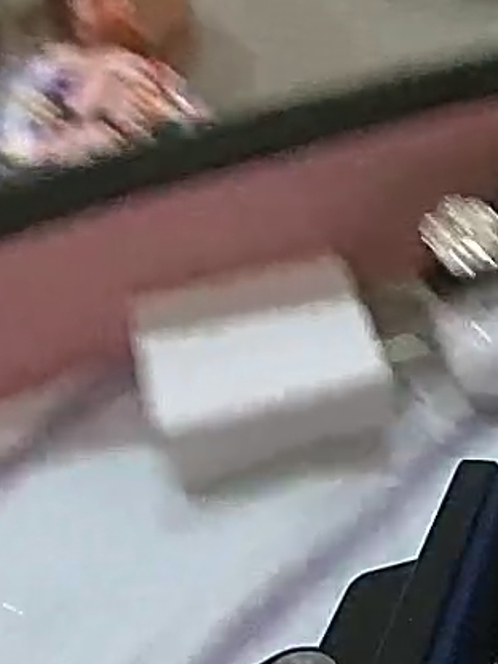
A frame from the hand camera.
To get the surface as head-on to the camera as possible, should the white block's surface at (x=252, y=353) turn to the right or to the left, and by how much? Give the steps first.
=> Normal (right, down, forward): [-0.11, -0.61, -0.78]
Result: turn it 8° right
